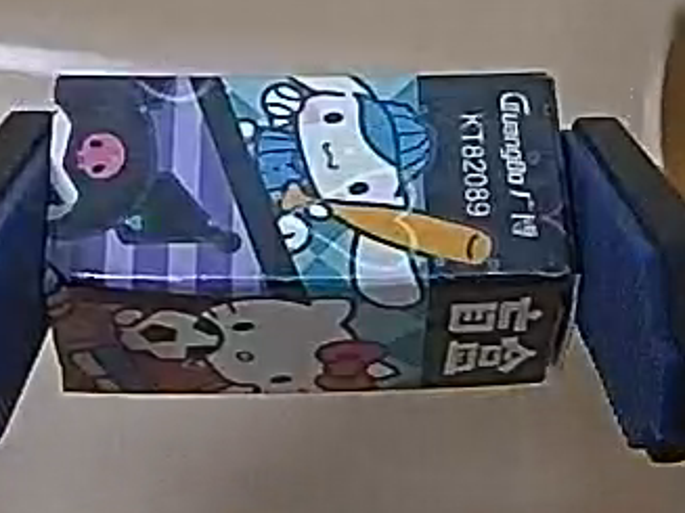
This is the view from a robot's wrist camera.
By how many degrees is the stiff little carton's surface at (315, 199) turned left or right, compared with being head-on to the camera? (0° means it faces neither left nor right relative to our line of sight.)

Right by 1 degree

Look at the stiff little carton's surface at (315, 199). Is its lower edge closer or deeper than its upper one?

Closer

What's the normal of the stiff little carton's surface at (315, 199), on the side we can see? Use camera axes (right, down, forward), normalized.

[0.03, -0.42, -0.91]

